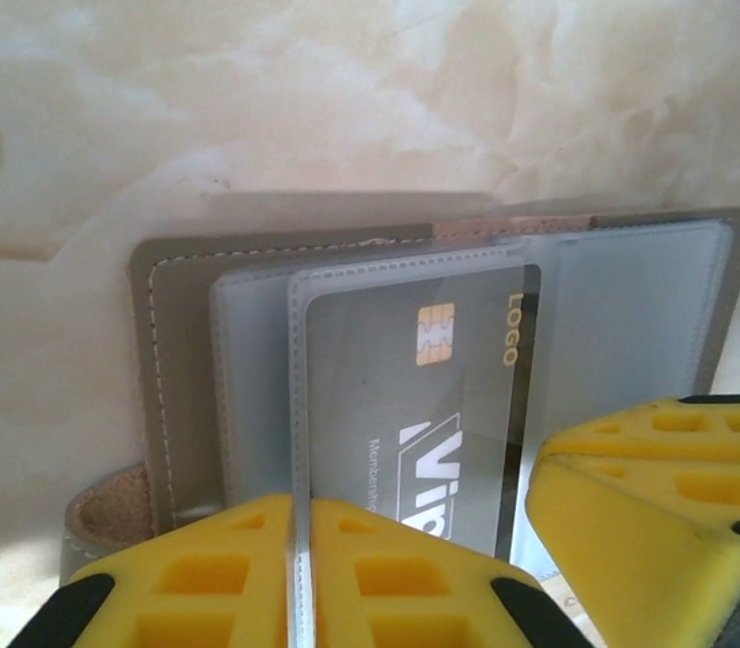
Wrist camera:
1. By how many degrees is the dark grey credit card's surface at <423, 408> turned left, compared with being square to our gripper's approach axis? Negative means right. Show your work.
Normal (right, down, forward): [0.53, 0.20, -0.83]
Fingers: [-0.11, -0.43, 0.90]
Result: -25
